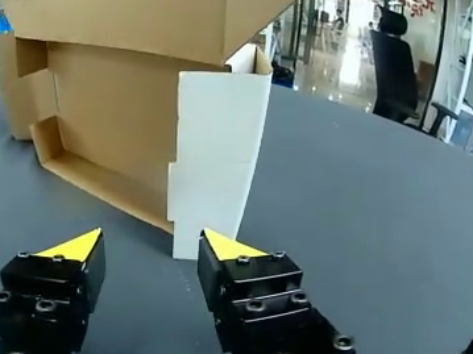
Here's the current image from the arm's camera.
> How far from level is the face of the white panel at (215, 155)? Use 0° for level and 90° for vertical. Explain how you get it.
Normal (right, down, forward): x=0.06, y=0.61, z=-0.79
Up: x=0.16, y=-0.81, z=-0.57
Result: 88°
